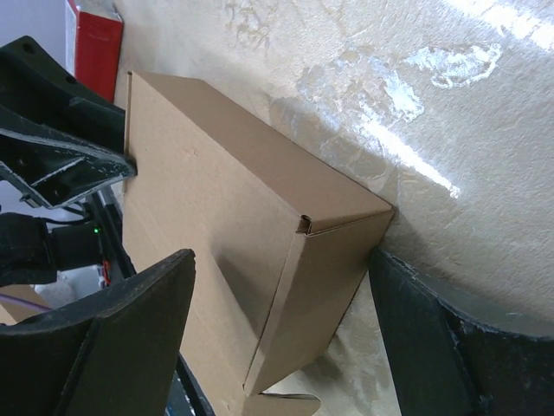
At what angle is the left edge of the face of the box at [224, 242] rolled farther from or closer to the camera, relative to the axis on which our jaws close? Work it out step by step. Normal (right, down, forward): (-0.77, 0.12, -0.62)
Line between the fingertips: (1.00, 0.00, -0.02)
Result: 50 deg farther
